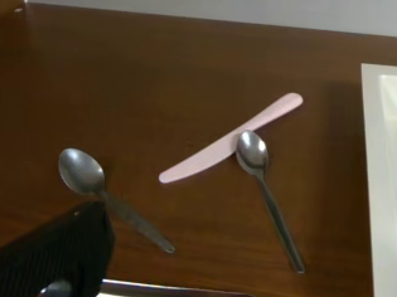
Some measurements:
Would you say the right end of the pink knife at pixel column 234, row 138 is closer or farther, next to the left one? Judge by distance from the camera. farther
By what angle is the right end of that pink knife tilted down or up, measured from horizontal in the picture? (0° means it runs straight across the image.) 34° up
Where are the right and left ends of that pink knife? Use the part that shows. column 299, row 93 and column 163, row 186
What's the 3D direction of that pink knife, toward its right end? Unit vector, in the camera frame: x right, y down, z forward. x=0.75, y=-0.49, z=0.45
